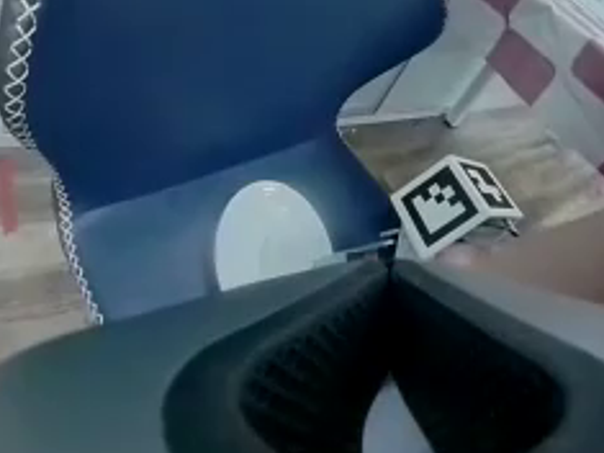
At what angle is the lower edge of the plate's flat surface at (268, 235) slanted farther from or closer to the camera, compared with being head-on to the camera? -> 27° closer to the camera
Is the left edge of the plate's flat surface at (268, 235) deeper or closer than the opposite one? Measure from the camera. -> closer
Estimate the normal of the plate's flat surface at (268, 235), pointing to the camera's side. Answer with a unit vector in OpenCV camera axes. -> (0.39, -0.45, -0.81)
